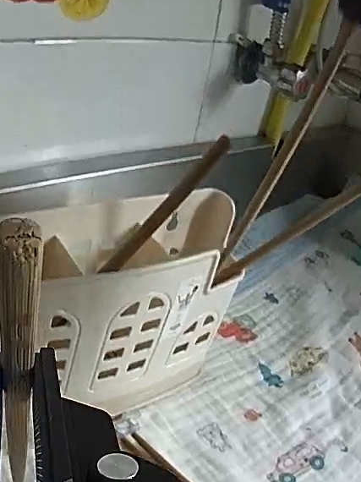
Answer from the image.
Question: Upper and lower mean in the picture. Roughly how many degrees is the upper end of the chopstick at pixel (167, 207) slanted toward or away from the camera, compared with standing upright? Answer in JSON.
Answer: {"direction": "away", "degrees": 9}

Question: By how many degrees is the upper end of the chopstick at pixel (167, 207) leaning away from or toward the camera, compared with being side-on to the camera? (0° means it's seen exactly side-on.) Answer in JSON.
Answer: {"direction": "toward", "degrees": 18}

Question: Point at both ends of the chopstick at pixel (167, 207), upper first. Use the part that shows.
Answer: (229, 137) and (103, 276)

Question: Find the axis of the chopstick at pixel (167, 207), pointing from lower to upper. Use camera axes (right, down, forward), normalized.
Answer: [0.66, -0.68, -0.32]

